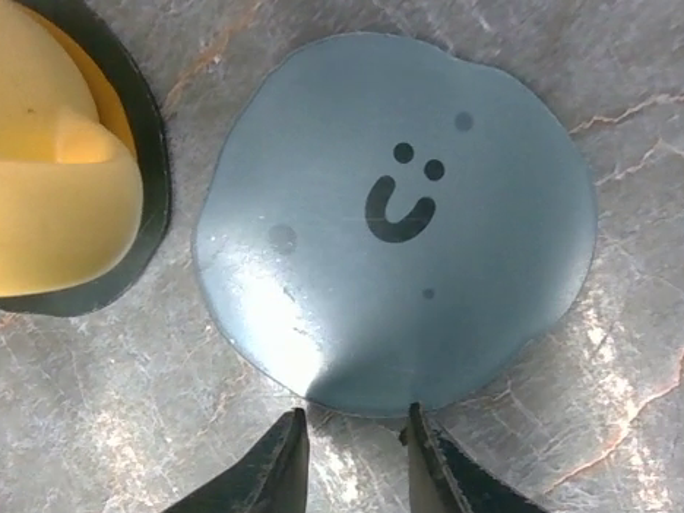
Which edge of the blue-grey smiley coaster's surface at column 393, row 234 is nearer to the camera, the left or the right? Right.
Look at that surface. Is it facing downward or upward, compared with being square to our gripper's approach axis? Up.
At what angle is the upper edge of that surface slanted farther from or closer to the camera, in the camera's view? 5 deg closer.
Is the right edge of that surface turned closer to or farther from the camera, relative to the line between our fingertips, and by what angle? 12 deg closer.
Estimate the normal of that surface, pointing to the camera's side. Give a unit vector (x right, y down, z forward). [-0.25, 0.11, -0.96]
